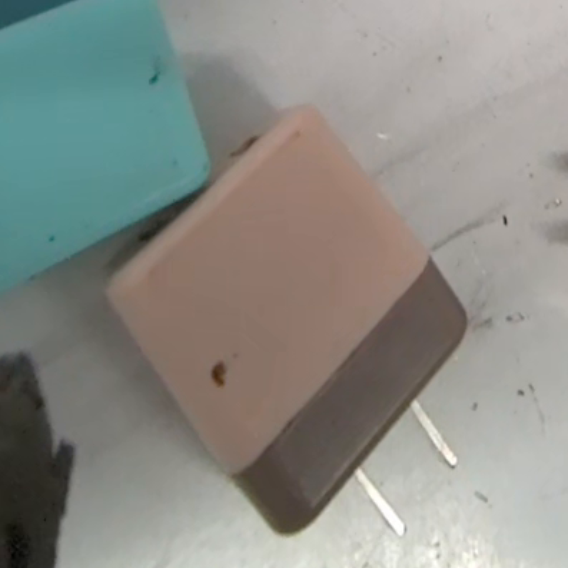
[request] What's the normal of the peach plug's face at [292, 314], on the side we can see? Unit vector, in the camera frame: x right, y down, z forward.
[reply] [0.29, 0.06, -0.95]
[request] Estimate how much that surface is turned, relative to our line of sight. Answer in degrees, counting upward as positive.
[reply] -5
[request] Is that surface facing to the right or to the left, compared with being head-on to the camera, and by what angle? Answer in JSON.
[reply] {"direction": "right", "degrees": 18}
